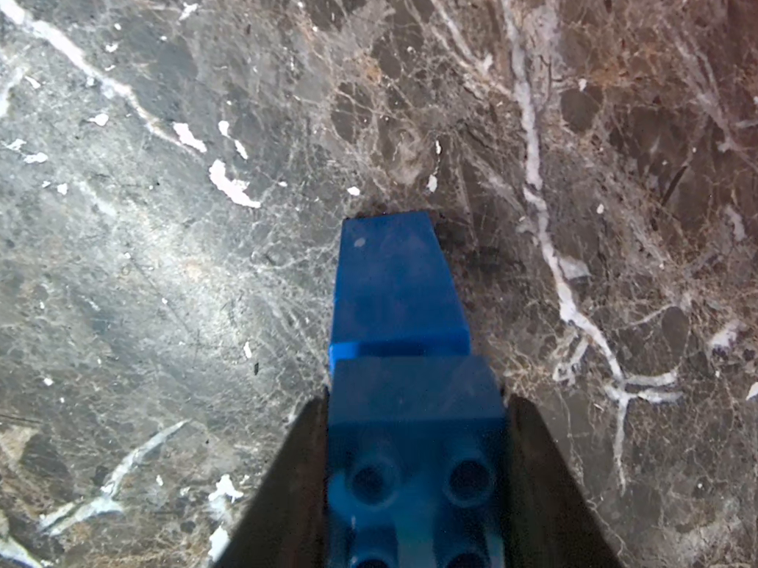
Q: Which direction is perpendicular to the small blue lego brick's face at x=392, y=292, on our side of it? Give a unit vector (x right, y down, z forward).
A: x=-0.07, y=-0.88, z=-0.47
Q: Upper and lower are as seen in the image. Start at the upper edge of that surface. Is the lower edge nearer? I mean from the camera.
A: Yes.
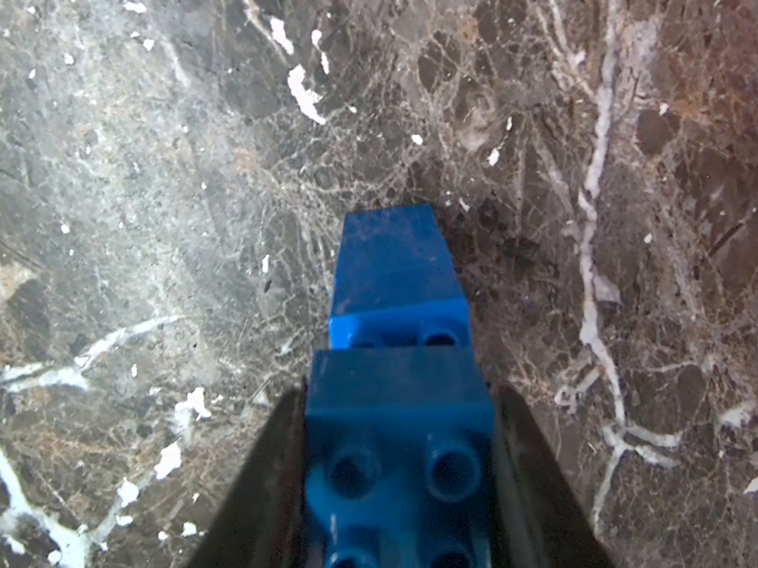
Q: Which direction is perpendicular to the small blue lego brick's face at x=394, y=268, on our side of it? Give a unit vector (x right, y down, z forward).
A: x=-0.11, y=-0.92, z=-0.38
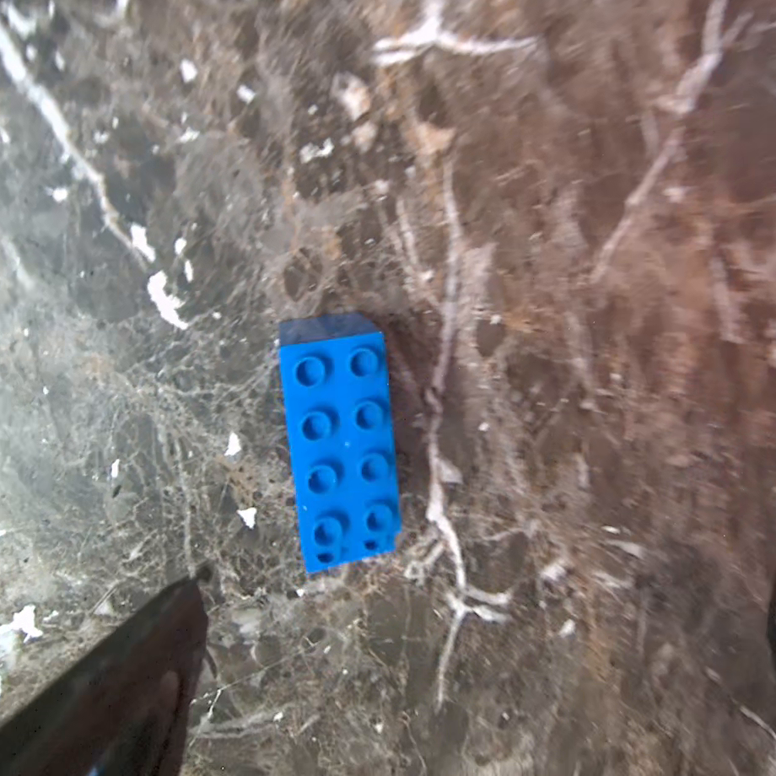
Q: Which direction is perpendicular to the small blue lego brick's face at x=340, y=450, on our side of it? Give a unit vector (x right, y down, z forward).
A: x=0.20, y=0.25, z=-0.95
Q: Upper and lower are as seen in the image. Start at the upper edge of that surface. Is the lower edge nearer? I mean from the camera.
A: No.
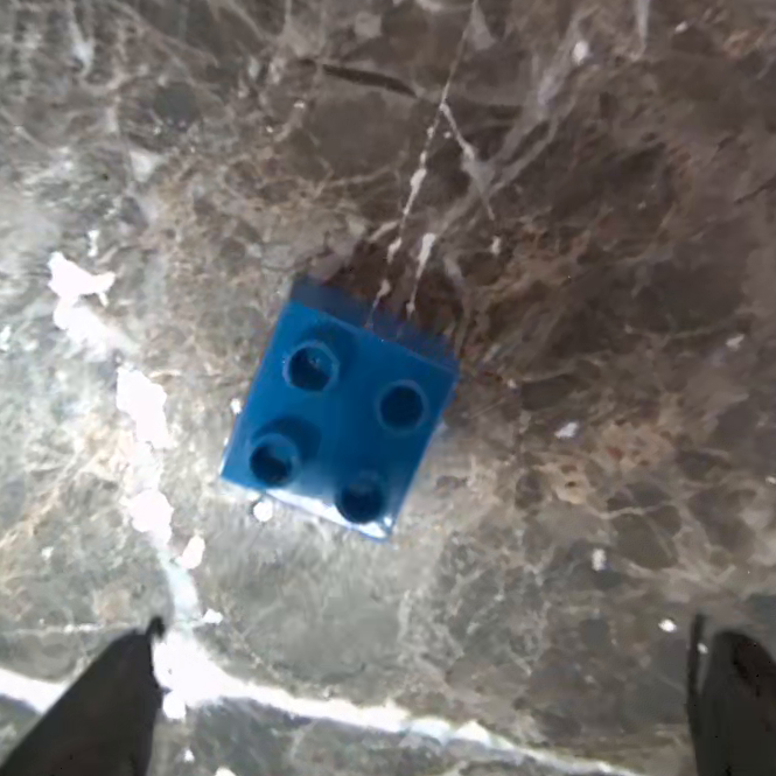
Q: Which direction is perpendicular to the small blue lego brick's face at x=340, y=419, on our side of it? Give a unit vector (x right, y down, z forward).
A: x=0.04, y=0.27, z=-0.96
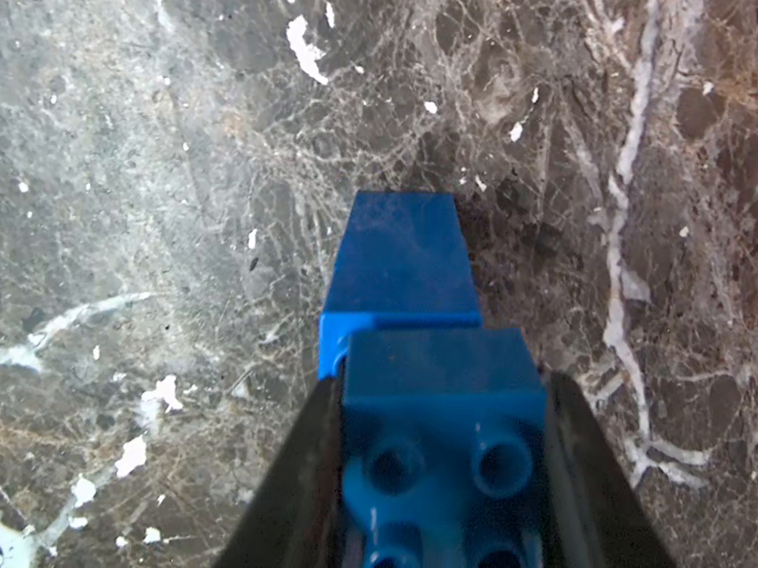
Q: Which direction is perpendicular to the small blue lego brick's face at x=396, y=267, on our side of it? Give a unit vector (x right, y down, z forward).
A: x=0.01, y=-0.90, z=-0.43
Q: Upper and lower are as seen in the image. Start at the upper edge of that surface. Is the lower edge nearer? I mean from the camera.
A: Yes.
